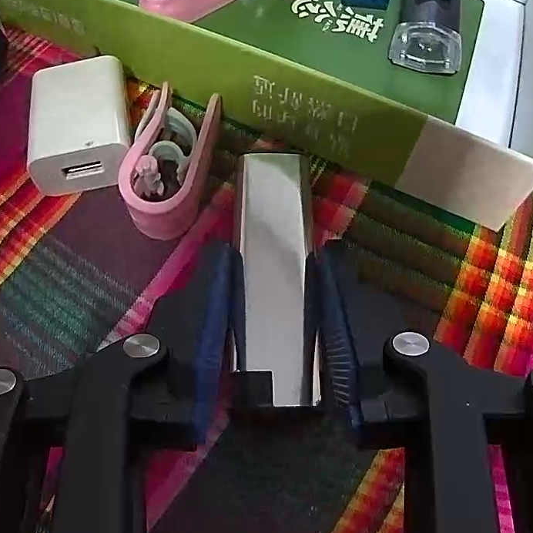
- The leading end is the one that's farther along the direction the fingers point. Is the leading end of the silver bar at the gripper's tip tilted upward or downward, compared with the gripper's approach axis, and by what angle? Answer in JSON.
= {"direction": "up", "degrees": 29}
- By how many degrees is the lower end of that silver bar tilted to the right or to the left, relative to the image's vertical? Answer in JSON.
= {"direction": "right", "degrees": 1}
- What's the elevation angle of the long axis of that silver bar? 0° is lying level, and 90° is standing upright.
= 8°.
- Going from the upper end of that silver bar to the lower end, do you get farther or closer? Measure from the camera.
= Closer.
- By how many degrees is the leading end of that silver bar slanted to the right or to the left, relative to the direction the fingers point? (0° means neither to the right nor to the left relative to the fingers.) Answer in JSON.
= {"direction": "none", "degrees": 0}
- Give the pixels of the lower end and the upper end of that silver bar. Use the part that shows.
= (277, 410) and (273, 152)
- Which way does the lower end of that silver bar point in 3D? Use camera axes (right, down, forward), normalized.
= (0.00, 0.86, -0.50)
